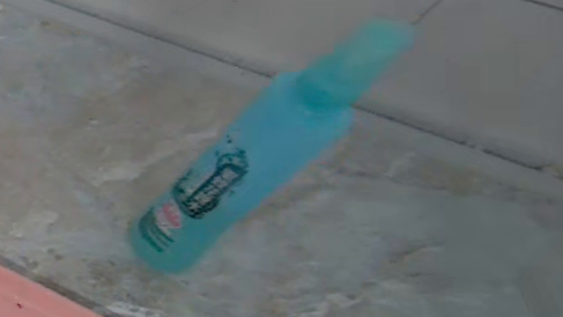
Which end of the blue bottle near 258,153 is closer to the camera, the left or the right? The right end
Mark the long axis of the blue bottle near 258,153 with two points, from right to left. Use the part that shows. 402,22 and 141,261
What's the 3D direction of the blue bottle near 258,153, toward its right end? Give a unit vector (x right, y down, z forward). [0.47, -0.55, -0.69]
